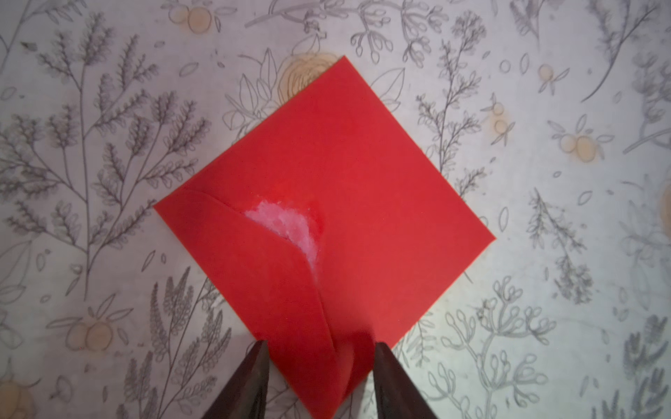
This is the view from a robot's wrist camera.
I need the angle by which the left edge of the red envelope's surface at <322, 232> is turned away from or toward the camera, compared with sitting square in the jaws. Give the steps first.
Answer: Normal (right, down, forward): (0.12, -0.14, -0.98)
Line between the fingertips: (1.00, 0.00, 0.03)
Result: Toward the camera by 5°
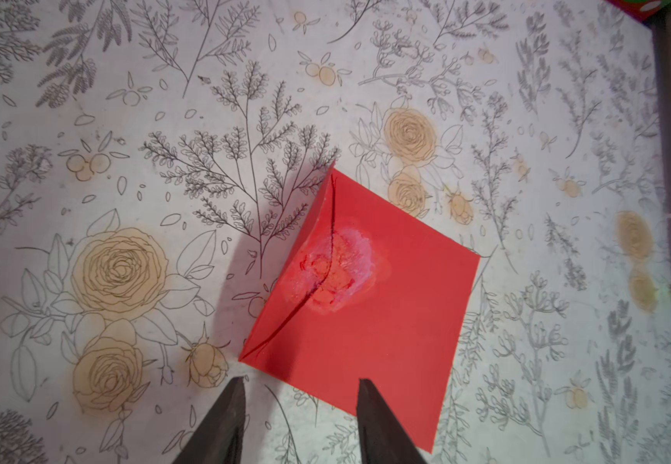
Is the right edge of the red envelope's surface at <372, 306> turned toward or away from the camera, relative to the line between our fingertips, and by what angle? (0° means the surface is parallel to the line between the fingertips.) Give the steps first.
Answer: Normal (right, down, forward): (0.41, -0.13, -0.90)
Line between the fingertips: (0.99, 0.00, 0.10)
Result: Away from the camera by 18°
